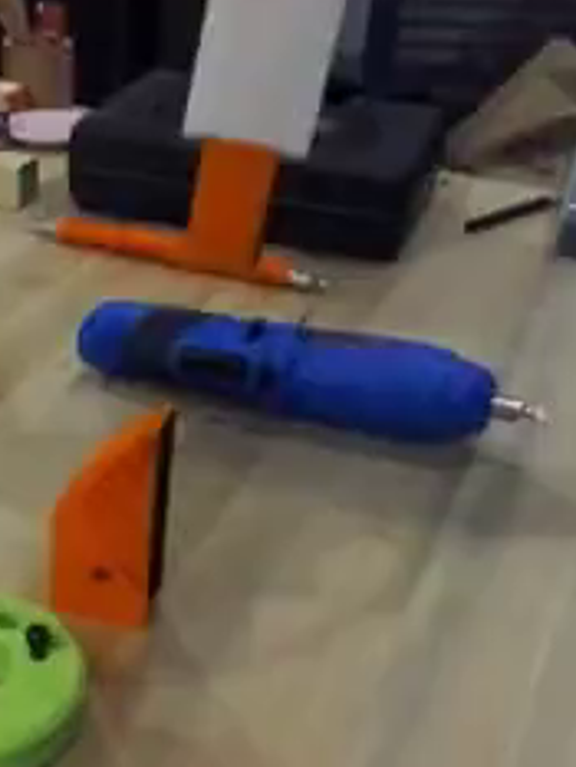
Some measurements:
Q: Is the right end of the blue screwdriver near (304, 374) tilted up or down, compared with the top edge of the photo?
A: Down.
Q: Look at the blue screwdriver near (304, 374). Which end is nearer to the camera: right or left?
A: The right end.
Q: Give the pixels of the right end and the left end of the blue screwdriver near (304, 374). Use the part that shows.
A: (544, 421) and (79, 330)
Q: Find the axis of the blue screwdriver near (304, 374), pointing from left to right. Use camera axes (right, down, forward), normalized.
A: x=0.96, y=0.21, z=-0.20
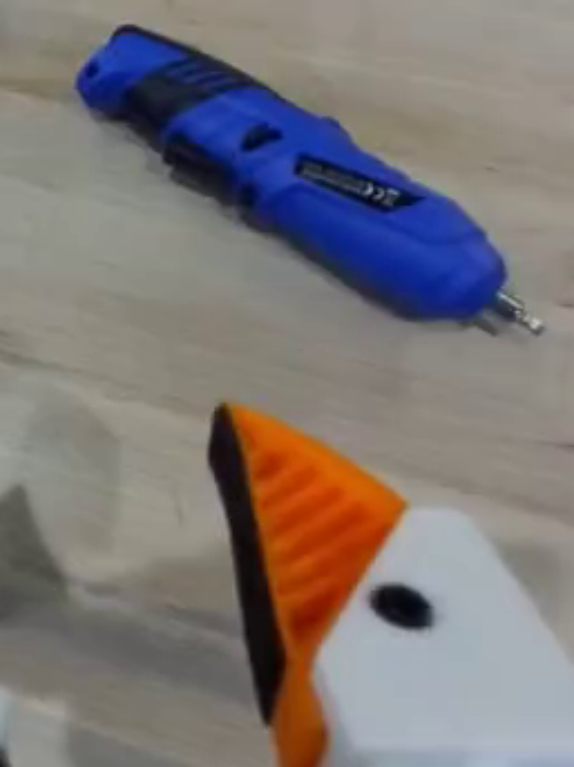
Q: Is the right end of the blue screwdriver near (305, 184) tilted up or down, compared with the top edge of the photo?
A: Down.
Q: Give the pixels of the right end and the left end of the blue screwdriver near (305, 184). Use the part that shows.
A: (535, 338) and (96, 45)
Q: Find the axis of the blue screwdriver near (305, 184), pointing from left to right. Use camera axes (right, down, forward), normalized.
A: x=0.79, y=0.62, z=0.02
